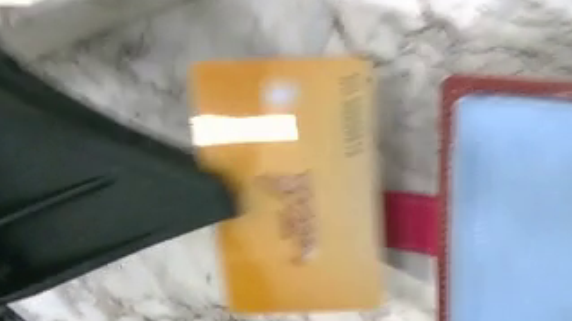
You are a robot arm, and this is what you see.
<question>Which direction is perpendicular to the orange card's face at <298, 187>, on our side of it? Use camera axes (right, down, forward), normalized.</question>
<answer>(-0.14, 0.28, -0.95)</answer>
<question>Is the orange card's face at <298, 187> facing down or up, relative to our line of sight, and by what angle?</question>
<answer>Down by 18°.</answer>
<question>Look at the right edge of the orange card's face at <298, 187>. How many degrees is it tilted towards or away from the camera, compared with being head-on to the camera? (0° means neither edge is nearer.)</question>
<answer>Towards the camera by 8°.</answer>
